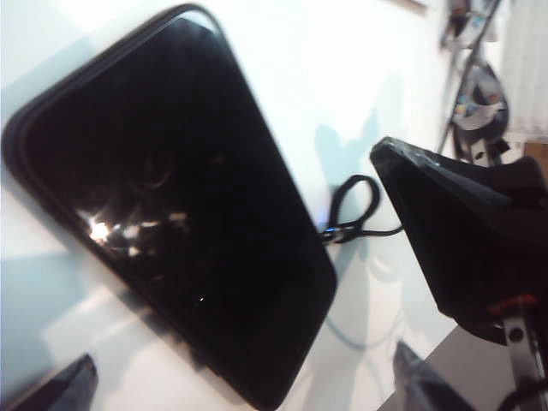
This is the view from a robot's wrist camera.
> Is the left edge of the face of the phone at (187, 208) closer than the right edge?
Yes.
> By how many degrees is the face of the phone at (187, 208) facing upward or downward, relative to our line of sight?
11 degrees downward.
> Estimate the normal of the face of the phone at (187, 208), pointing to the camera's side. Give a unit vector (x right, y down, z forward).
(0.78, 0.14, -0.60)
